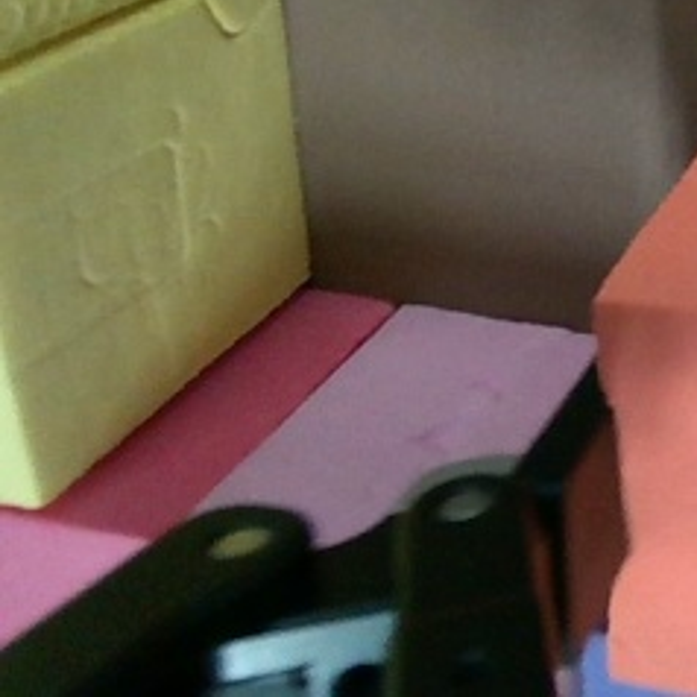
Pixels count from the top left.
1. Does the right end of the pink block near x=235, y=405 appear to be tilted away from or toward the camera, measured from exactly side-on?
away
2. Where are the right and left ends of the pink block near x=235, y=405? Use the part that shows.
x=365, y=282 and x=78, y=551
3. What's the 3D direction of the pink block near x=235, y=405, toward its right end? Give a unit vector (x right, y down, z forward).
[0.51, -0.56, 0.65]
